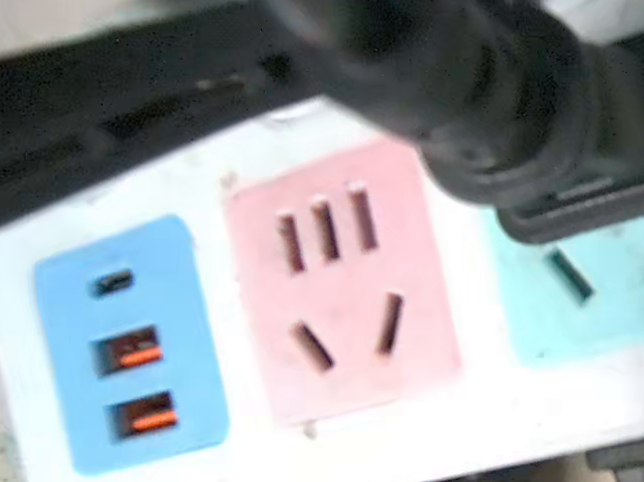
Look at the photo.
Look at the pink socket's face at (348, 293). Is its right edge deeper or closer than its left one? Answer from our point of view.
closer
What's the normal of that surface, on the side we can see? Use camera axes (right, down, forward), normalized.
(-0.68, 0.04, -0.73)
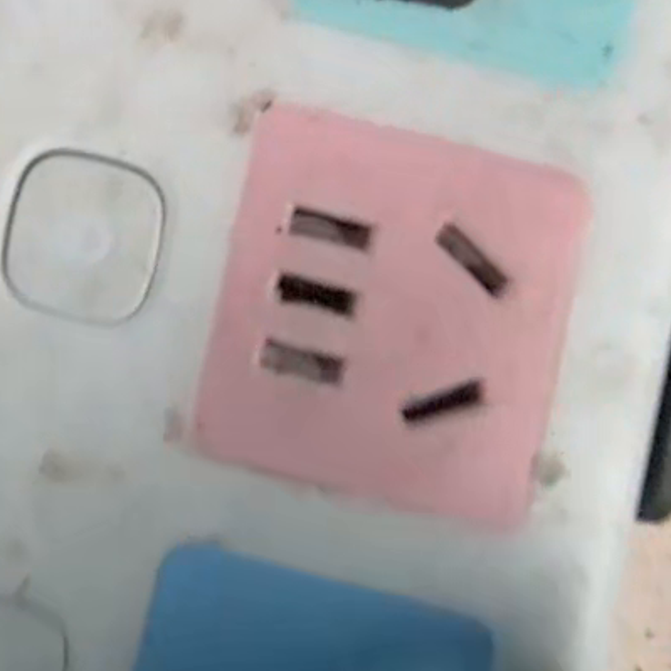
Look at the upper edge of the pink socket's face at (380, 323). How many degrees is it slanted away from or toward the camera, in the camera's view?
8° toward the camera
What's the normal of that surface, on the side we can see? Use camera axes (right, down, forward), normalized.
(0.11, 0.15, -0.98)
